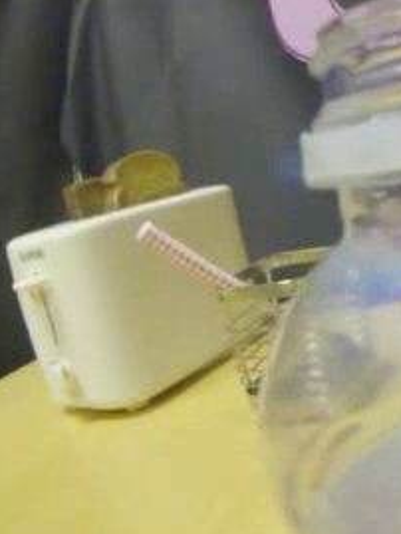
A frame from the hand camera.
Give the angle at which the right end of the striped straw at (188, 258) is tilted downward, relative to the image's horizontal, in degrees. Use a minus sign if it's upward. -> 33
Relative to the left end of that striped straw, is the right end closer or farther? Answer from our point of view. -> farther
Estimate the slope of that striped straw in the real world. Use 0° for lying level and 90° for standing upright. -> 52°
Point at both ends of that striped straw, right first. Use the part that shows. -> (238, 289) and (140, 227)
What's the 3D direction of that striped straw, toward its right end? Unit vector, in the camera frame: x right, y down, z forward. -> [0.81, 0.55, 0.21]
